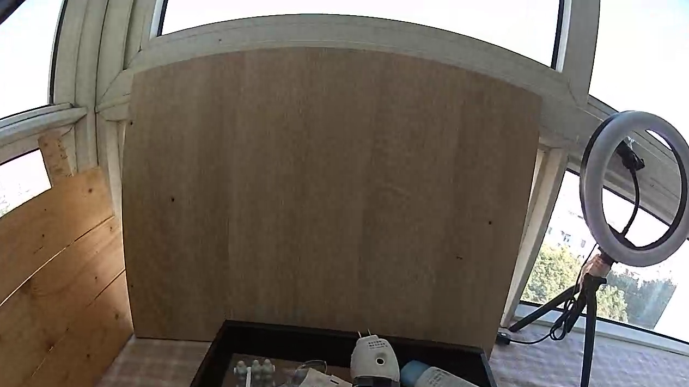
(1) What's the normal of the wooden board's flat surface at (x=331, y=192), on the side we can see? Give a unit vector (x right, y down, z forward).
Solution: (-0.02, 0.01, -1.00)
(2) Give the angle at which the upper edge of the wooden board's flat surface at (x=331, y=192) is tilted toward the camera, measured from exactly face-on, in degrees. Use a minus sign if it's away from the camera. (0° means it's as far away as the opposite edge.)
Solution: 0
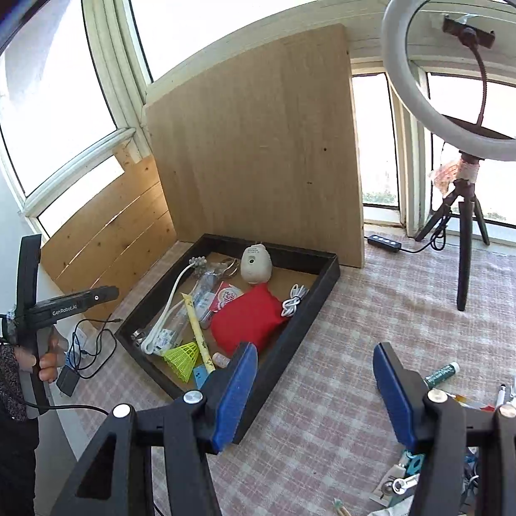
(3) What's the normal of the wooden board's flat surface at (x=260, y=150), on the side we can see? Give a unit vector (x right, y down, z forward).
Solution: (-0.60, 0.49, -0.63)
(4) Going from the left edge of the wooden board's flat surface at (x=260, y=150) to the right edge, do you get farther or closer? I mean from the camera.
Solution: closer
